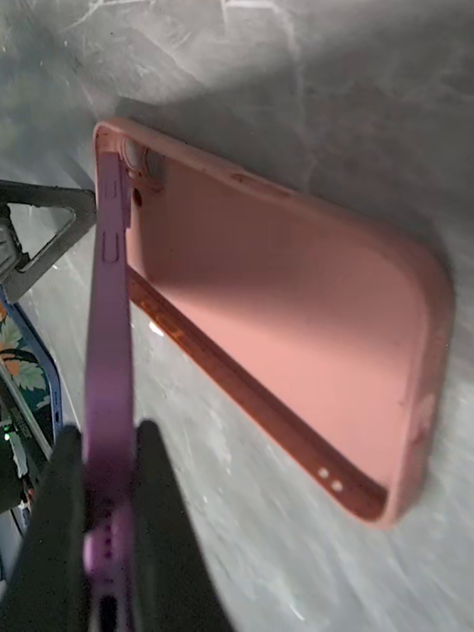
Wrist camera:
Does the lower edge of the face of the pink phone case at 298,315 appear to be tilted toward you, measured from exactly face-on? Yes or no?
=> no
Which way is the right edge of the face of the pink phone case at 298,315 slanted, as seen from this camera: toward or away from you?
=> toward
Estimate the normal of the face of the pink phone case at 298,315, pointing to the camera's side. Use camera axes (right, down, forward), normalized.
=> x=-0.76, y=0.32, z=-0.57
